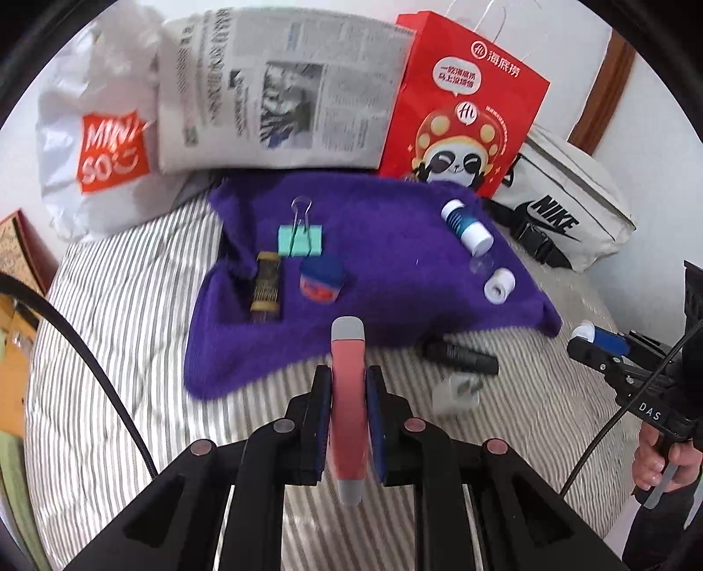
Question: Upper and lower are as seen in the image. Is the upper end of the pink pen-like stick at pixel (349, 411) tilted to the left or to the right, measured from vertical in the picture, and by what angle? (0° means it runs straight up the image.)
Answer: 0°

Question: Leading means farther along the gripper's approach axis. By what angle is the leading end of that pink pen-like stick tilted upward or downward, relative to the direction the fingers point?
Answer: Upward by 52°

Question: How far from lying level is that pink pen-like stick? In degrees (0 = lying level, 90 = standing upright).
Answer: 13°

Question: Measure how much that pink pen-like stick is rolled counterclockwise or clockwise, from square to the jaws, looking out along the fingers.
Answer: 0°

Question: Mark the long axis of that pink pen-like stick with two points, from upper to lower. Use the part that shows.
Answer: (349, 316) and (348, 505)

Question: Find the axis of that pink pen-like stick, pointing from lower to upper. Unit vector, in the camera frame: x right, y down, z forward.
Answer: x=-0.01, y=-0.90, z=0.44

